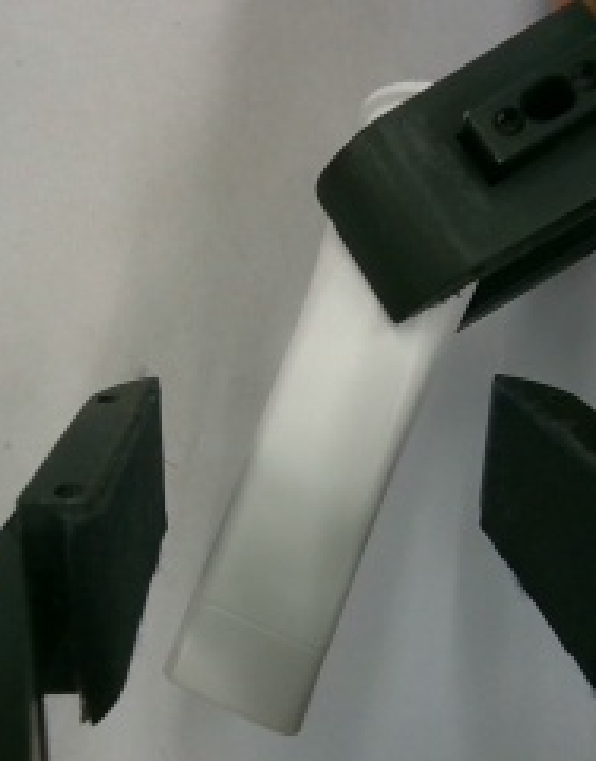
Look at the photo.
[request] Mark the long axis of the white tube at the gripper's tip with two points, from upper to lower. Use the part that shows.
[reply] (399, 252) and (229, 709)
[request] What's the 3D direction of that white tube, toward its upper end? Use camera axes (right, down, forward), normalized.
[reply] [0.35, -0.93, 0.10]
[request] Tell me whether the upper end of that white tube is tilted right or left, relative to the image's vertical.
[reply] right
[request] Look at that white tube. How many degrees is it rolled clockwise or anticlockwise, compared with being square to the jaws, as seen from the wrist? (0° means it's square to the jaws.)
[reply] clockwise by 22 degrees
